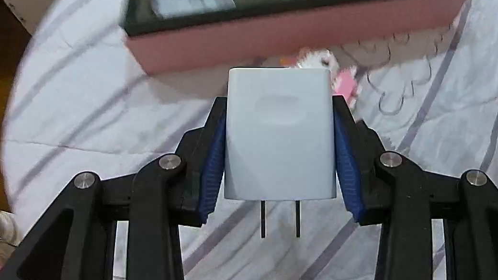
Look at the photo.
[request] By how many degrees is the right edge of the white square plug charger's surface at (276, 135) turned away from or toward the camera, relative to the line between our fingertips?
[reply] toward the camera by 3°
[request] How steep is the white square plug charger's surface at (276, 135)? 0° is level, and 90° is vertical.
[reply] 12°
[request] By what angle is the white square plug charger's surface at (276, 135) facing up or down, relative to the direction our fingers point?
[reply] up by 42°
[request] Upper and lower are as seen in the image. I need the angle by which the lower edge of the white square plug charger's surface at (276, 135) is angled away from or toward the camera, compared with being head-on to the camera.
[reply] toward the camera by 6°
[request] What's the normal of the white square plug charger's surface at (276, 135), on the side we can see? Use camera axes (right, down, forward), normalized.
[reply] (-0.12, -0.09, -0.99)
